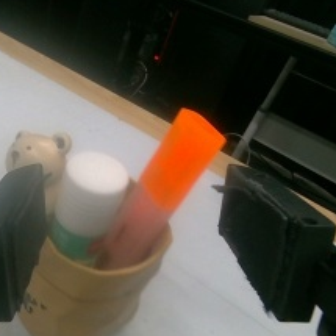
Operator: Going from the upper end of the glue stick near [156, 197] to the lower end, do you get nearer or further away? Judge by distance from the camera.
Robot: further away
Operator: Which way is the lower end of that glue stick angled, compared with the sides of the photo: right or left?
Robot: left
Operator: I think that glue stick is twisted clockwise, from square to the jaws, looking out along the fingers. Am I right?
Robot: yes
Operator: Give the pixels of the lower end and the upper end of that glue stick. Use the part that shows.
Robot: [107, 274] and [205, 118]
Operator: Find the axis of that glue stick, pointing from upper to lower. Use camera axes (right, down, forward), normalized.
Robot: (-0.49, 0.81, 0.31)
